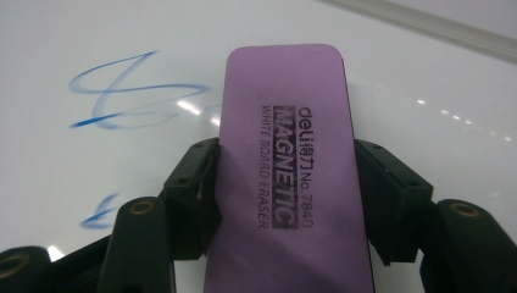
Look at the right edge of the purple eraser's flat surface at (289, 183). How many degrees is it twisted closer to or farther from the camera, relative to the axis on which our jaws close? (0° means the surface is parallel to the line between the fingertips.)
5 degrees closer to the camera
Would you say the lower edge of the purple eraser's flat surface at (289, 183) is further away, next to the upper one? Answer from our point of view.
no
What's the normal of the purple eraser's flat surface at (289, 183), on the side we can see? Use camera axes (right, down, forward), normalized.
[-0.08, -0.35, -0.93]
